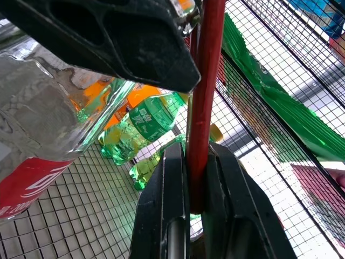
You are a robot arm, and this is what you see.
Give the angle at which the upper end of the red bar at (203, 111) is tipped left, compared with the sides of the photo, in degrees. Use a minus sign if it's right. -6
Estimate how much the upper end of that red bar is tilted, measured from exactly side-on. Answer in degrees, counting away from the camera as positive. -8
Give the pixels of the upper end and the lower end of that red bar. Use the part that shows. (214, 0) and (192, 213)
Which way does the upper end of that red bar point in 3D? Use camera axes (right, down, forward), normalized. x=0.07, y=-0.97, z=-0.21
